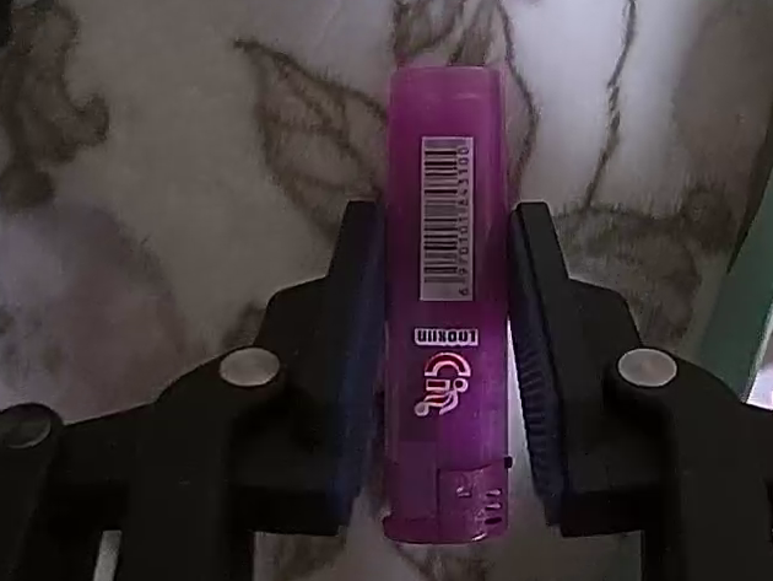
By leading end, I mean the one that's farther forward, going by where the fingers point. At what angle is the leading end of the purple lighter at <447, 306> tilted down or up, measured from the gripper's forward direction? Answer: 57° up
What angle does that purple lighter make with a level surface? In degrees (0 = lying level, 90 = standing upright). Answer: 1°
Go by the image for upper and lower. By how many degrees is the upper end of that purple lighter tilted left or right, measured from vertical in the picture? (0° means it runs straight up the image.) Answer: 1° right
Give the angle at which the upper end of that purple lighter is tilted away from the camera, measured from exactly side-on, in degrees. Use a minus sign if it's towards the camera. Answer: -4
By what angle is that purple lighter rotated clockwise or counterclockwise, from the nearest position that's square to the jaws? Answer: 1° clockwise
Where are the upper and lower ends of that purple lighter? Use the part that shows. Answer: <450, 66> and <442, 543>
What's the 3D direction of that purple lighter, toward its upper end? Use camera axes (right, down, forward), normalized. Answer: (0.03, -1.00, -0.04)
